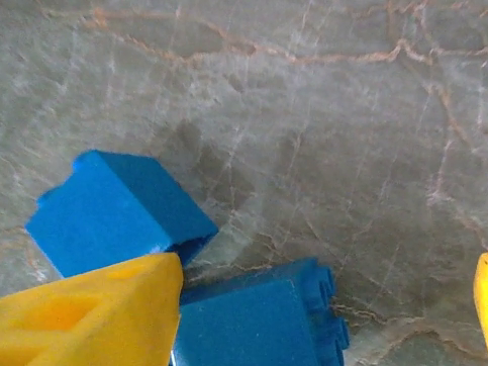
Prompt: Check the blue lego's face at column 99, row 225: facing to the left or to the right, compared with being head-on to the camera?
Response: to the left

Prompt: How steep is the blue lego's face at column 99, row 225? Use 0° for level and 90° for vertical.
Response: 1°

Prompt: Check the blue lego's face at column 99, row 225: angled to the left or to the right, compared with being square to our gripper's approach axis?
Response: to the left

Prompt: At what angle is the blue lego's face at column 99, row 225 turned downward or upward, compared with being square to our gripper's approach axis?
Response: 34° upward

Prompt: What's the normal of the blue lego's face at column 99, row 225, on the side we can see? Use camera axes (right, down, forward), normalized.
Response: x=-0.35, y=0.00, z=-0.93

